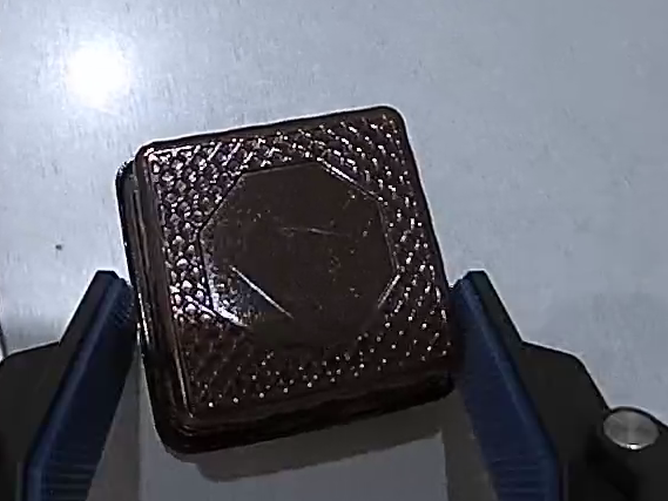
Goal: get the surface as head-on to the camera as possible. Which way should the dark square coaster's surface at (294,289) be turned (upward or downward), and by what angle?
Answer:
turn it 10 degrees downward
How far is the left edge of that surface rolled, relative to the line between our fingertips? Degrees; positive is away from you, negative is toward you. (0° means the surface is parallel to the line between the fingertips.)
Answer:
-4
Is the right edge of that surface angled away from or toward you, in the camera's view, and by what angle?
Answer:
5 degrees away from me
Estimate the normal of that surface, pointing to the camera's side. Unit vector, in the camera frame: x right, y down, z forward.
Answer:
[0.14, -0.23, -0.96]
